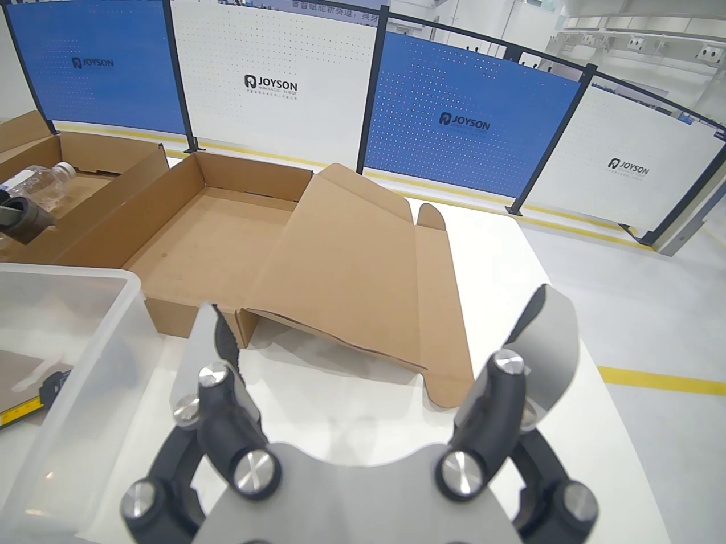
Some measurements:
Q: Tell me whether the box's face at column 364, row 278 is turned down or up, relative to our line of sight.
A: up
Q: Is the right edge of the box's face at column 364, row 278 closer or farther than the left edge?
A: farther
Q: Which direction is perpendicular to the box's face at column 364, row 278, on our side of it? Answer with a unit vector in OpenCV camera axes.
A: (0.42, -0.65, -0.63)
